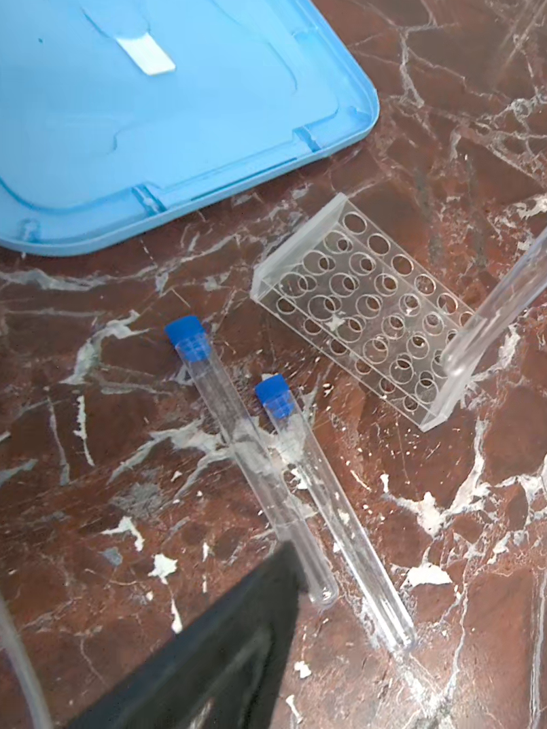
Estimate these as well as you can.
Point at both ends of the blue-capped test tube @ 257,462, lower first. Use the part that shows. 335,601 and 177,320
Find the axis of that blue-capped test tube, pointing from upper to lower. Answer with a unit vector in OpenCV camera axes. [0.47, 0.86, -0.20]
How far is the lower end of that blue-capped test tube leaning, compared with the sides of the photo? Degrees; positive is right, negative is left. 29
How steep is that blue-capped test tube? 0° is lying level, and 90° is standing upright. 0°
